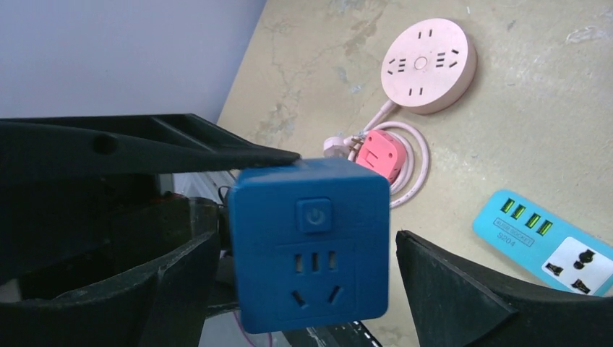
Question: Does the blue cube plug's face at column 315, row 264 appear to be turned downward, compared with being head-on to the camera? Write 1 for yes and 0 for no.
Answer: 1

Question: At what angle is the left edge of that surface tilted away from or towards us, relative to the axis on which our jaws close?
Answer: Towards us by 7°.

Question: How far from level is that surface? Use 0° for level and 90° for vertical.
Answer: 52°.

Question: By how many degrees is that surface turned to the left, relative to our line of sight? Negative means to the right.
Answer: -8

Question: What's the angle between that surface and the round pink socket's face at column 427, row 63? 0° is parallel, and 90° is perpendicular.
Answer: 52°.

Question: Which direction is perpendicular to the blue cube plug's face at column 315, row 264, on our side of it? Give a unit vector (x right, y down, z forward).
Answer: (0.11, 0.08, -0.99)

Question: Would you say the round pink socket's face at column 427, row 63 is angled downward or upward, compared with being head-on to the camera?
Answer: Upward.

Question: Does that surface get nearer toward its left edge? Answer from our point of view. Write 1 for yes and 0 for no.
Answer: 0

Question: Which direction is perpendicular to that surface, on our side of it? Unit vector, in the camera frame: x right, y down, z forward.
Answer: (-0.69, -0.13, -0.71)

